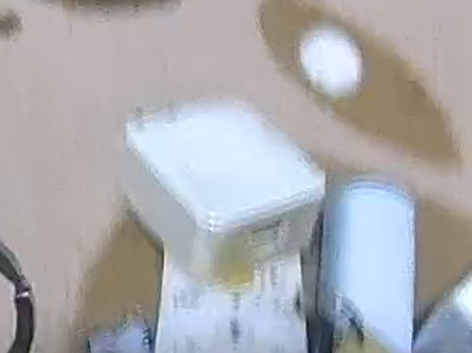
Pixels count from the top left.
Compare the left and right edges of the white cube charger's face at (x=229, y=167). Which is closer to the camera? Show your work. Normal (right, down, forward): [0.15, -0.78, -0.60]
Result: left
